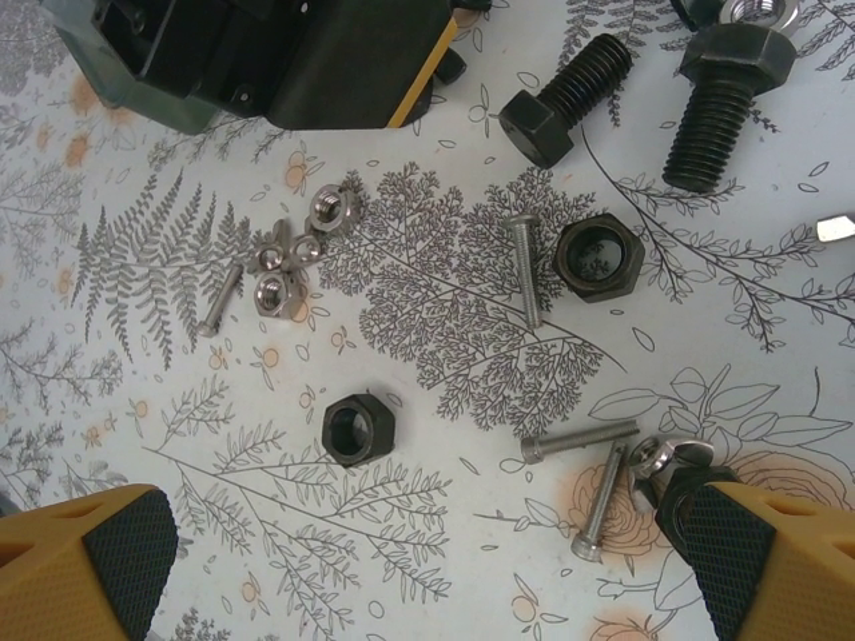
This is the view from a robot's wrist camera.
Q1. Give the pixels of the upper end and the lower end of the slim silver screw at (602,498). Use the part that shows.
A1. (621,440) and (583,558)

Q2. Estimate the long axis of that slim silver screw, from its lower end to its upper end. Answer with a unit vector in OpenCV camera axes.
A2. [0.31, -0.95, 0.02]

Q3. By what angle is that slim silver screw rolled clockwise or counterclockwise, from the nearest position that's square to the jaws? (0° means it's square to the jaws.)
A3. 21° CW

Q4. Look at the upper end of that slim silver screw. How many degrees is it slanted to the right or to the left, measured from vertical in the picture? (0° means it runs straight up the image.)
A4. 18° right

